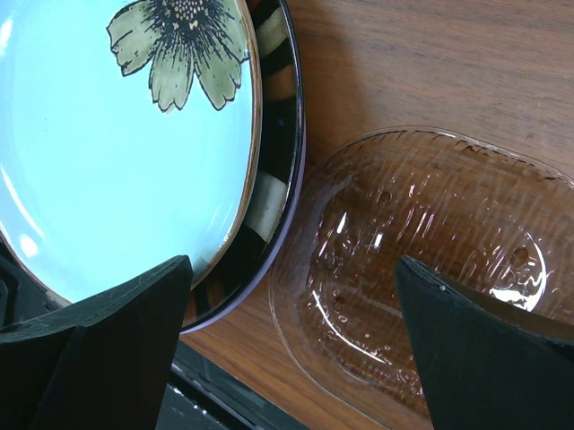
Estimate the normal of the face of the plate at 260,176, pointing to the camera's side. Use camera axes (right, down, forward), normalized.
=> x=-0.32, y=0.17, z=-0.93
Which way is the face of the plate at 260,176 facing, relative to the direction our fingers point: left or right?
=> left
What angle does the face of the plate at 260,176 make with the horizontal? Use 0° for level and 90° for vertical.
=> 7 deg
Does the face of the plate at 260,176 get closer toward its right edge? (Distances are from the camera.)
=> yes
